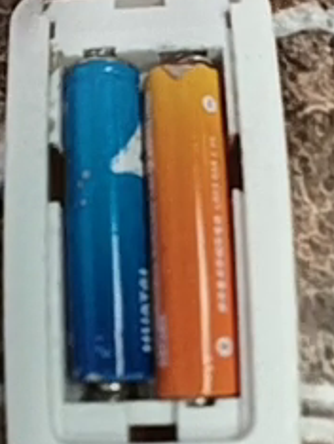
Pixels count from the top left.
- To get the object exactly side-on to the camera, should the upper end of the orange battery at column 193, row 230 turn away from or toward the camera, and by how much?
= Turn it 14° toward the camera.
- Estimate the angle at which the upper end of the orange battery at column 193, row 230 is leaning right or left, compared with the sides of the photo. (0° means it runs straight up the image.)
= 3° left.
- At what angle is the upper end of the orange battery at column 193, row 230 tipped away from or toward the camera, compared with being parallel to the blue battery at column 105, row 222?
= 1° toward the camera.
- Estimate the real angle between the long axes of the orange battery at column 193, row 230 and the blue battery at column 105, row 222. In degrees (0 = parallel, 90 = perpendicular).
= 1°.
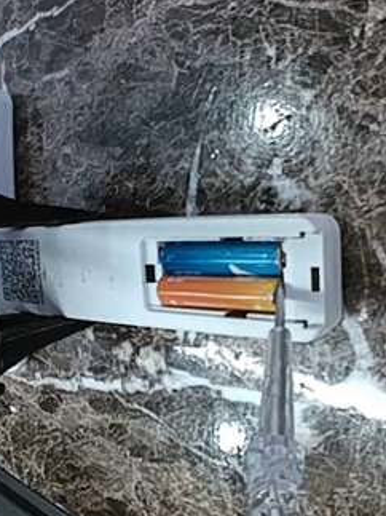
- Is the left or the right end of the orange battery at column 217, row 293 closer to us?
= The right end.
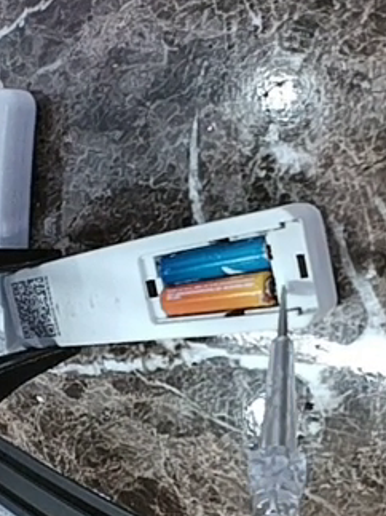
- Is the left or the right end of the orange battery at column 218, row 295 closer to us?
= The right end.
